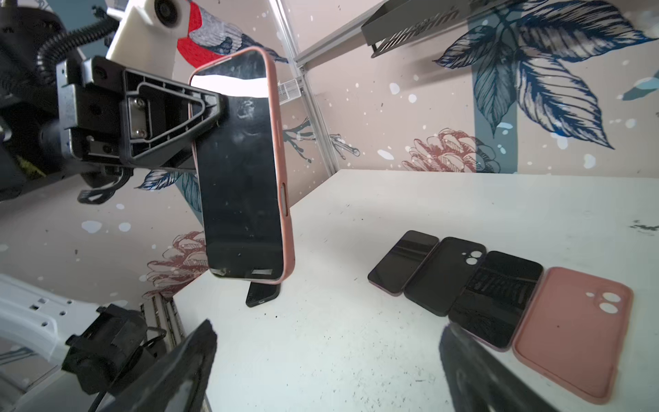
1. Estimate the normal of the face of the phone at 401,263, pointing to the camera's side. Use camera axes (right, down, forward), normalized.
[-0.35, -0.82, -0.45]
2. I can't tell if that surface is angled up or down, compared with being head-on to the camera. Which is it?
Up.
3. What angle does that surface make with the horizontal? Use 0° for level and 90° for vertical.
1 deg.
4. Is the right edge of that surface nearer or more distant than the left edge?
Nearer.
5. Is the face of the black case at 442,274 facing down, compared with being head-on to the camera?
Nope.
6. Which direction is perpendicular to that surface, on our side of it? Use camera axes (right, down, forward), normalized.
[-0.33, -0.83, -0.45]
